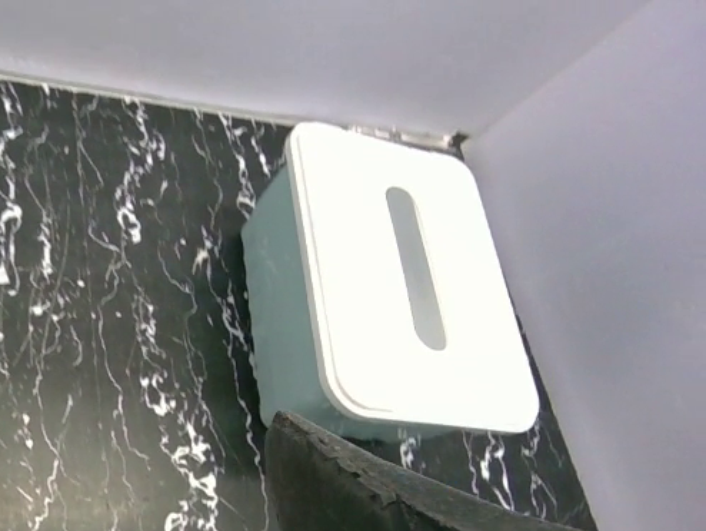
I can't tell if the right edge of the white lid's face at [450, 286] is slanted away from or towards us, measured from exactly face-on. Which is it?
Away from us.

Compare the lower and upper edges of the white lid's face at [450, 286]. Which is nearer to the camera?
The lower edge.

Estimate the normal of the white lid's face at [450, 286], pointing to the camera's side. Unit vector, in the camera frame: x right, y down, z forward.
(0.59, -0.46, -0.66)

